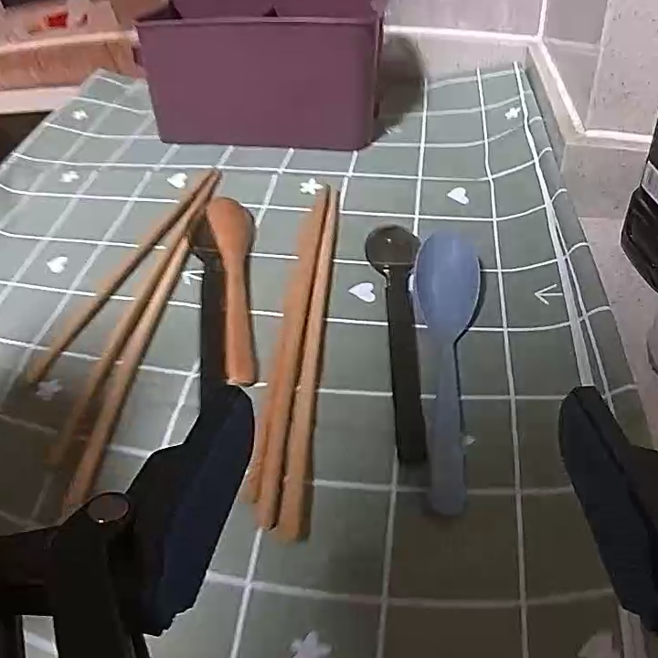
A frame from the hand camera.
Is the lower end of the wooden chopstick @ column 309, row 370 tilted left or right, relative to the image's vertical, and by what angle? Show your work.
Ends: lower column 289, row 540; upper column 334, row 199
Result: left by 8 deg
